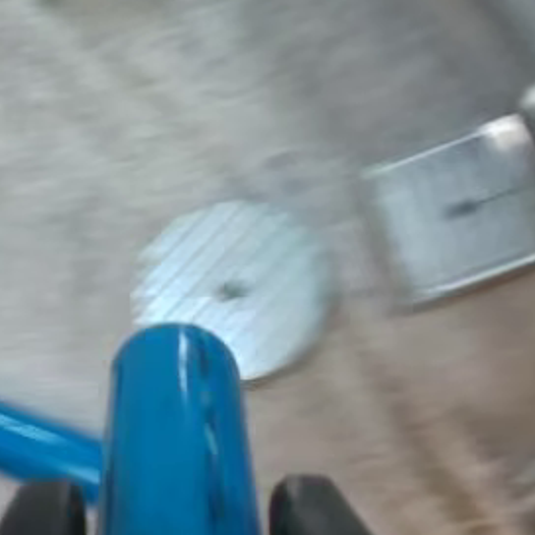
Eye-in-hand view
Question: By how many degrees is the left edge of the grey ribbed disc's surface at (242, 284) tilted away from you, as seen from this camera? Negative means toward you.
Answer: 1

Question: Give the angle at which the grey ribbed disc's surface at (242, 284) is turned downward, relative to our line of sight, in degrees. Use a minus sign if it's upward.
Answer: -10

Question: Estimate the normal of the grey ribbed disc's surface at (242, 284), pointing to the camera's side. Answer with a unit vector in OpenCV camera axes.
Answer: [0.00, -0.19, -0.98]

